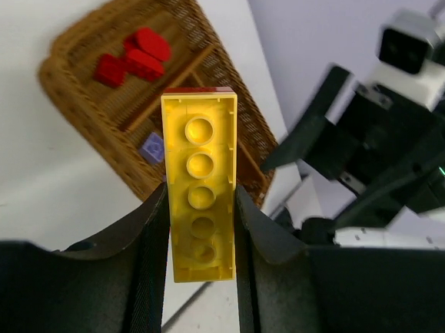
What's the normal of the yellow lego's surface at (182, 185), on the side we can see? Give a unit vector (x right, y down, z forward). (0.08, 0.33, -0.94)
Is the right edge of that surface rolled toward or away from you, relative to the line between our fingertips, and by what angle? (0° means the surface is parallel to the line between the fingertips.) Away by 4°.
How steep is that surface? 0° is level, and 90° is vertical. 53°.
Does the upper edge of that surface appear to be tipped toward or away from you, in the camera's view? Toward.
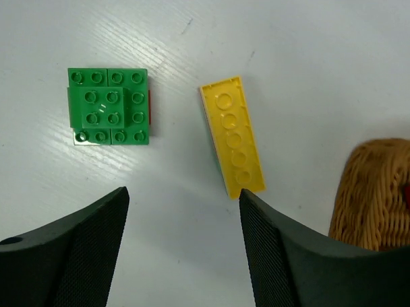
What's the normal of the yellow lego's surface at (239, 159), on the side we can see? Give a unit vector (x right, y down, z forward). (0.09, 0.13, -0.99)
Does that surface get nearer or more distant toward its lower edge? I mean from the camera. More distant.
